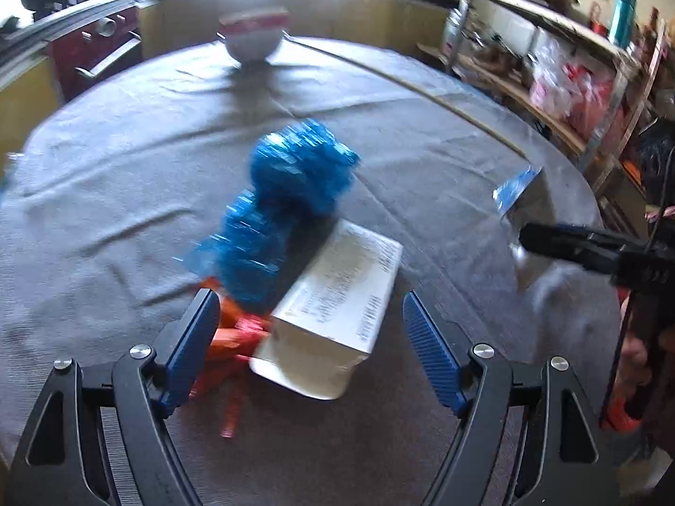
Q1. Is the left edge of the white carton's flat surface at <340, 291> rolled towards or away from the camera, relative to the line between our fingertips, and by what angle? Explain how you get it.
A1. Normal (right, down, forward): (0.20, -0.72, -0.66)
Line between the fingertips: (0.99, 0.00, 0.11)
Result: 7 deg towards the camera

